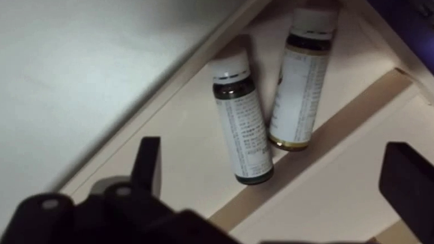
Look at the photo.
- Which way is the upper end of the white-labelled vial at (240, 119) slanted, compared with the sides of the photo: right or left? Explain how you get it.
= Ends: upper (225, 55); lower (256, 184)
Result: left
